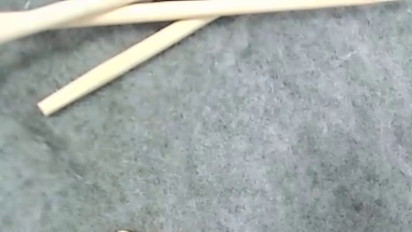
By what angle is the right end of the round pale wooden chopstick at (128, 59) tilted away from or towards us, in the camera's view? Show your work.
Ends: right (211, 12); left (41, 110)
Axis, left to right (right, down, forward): [0.77, -0.54, 0.33]
Result: 16 deg away
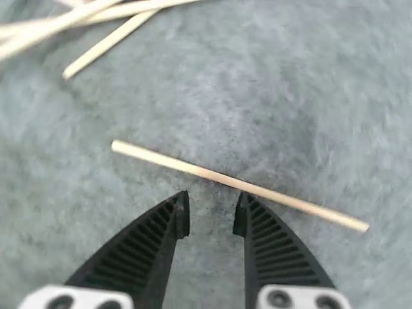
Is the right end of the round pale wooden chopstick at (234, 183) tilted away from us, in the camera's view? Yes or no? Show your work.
Ends: right (369, 227); left (112, 143)
Axis, left to right (right, down, forward): [0.92, 0.32, 0.24]
Result: yes
